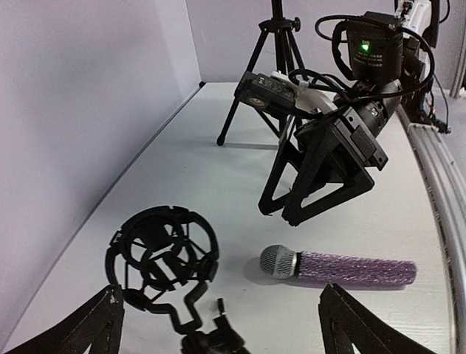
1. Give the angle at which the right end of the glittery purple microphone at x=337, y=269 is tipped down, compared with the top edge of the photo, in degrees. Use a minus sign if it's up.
6
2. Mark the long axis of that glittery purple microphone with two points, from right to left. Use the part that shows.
x=416, y=274 and x=259, y=259
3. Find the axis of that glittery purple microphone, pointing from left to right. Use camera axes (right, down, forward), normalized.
(0.97, 0.12, -0.21)
